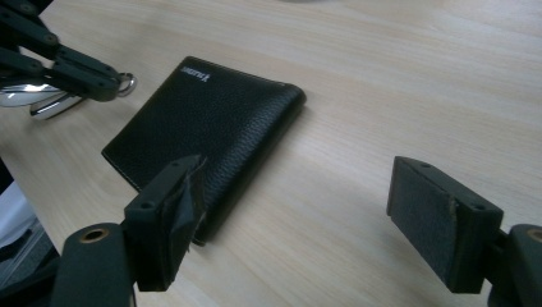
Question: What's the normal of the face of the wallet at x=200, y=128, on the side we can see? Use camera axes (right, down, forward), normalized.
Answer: (-0.37, -0.42, -0.83)

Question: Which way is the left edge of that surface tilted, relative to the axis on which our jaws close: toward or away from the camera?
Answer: Away

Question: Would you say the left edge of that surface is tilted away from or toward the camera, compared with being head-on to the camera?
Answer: Away

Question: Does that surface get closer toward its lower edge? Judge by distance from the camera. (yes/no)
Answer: Yes

